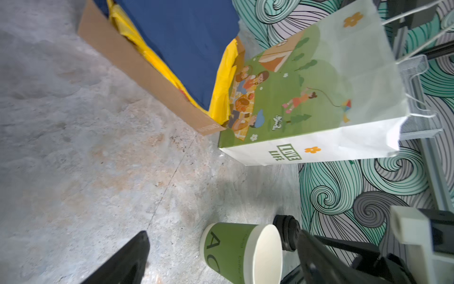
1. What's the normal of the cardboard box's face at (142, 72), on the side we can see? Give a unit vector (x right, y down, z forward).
(-0.31, 0.86, -0.40)
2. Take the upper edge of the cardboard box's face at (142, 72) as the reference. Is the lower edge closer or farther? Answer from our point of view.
Farther.
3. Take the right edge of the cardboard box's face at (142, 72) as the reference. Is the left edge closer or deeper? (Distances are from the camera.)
Deeper.
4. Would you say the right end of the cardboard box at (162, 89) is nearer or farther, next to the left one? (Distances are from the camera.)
Farther.
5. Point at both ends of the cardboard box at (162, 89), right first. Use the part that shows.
(217, 138) and (76, 14)
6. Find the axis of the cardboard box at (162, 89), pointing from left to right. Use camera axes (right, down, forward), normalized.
(0.58, 0.50, 0.65)
